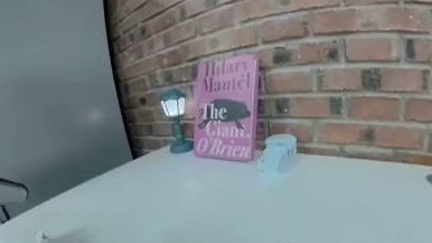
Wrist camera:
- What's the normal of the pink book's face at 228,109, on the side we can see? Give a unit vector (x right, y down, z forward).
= (-0.58, -0.10, -0.81)
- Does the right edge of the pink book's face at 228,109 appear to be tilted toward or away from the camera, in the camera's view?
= Toward.
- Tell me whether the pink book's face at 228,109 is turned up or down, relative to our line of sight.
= Up.
